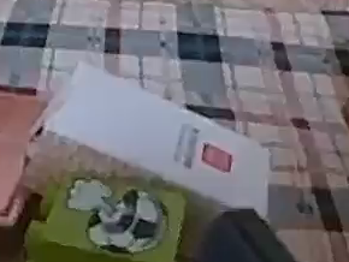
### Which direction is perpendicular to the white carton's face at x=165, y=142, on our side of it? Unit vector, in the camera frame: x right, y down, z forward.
x=0.38, y=-0.73, z=-0.57

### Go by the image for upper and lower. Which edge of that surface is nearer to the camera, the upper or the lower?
the lower edge

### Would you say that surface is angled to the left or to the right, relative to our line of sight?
to the right

